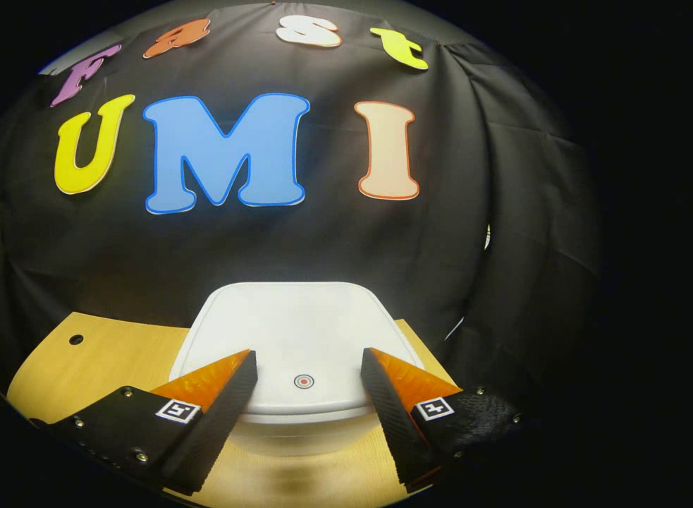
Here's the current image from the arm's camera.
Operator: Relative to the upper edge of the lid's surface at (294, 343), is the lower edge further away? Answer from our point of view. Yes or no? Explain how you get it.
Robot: Normal (right, down, forward): (0.10, -0.92, -0.37)
Result: No
